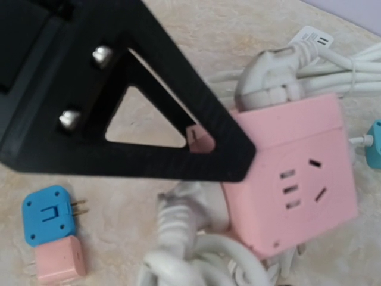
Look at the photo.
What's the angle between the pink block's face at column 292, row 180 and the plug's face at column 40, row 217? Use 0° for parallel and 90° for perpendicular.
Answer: 36 degrees
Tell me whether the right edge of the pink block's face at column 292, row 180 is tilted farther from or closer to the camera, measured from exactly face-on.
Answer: farther from the camera
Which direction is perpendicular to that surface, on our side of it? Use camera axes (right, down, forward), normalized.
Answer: x=0.25, y=0.02, z=-0.97
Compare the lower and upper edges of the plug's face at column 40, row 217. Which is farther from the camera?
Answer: the upper edge
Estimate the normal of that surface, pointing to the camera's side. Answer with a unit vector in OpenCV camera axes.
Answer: x=-0.05, y=-0.51, z=-0.86
